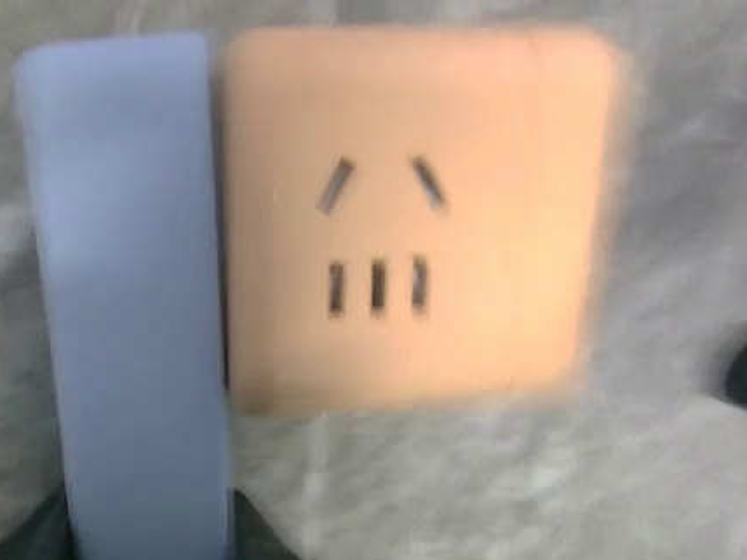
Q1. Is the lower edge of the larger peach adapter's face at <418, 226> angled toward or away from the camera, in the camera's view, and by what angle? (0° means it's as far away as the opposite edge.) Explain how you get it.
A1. Normal (right, down, forward): x=0.39, y=0.13, z=-0.91
Result: Away by 4°.

